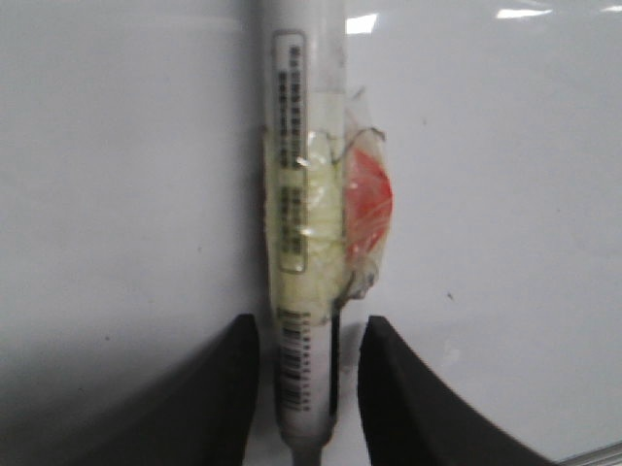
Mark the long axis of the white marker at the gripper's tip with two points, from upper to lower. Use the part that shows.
(301,0) and (306,465)

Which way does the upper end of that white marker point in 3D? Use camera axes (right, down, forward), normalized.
[-0.01, -0.95, -0.32]

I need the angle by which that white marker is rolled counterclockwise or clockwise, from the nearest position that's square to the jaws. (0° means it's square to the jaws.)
3° counterclockwise.

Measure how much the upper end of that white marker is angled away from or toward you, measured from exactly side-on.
23° toward me.

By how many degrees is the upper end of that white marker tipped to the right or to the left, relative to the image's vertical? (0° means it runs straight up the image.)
1° to the left.

